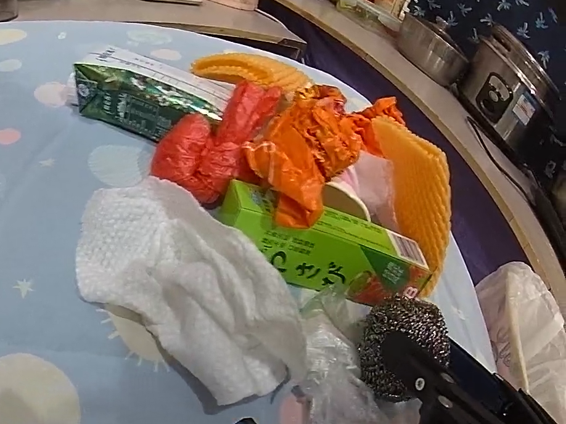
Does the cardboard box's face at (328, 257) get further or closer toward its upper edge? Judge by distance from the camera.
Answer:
Closer
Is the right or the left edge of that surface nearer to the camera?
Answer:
Left
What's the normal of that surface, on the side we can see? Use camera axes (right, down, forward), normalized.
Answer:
[0.25, 0.52, -0.81]
